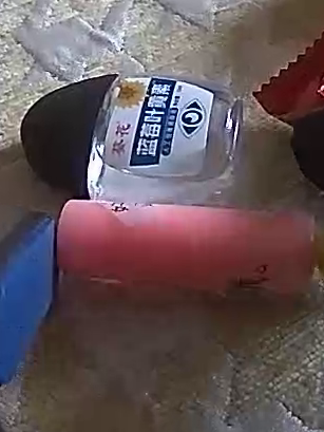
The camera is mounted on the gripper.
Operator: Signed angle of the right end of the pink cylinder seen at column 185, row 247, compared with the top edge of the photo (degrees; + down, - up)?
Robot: 5
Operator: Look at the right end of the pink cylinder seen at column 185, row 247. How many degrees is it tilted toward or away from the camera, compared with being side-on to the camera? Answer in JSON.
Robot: {"direction": "toward", "degrees": 1}
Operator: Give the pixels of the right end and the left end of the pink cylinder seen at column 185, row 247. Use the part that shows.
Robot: column 315, row 257 and column 56, row 233
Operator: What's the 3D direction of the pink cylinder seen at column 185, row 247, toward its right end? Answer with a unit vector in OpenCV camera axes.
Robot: (0.99, 0.10, -0.05)
